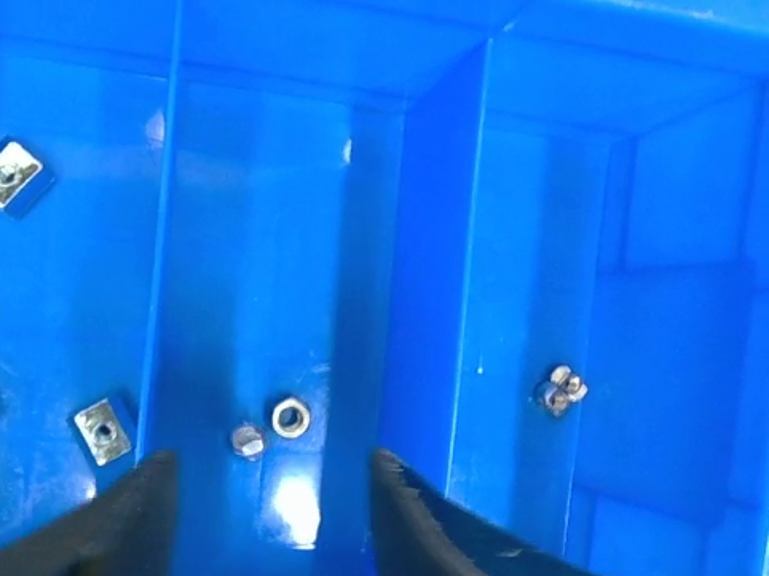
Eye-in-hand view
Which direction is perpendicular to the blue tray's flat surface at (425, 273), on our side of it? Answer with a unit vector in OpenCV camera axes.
(-0.94, -0.09, -0.34)

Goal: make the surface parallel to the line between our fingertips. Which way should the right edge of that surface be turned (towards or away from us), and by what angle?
Turn it away from us by 78°

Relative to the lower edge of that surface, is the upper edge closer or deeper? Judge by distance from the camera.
Deeper

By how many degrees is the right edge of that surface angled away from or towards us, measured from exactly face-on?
Towards by 67°

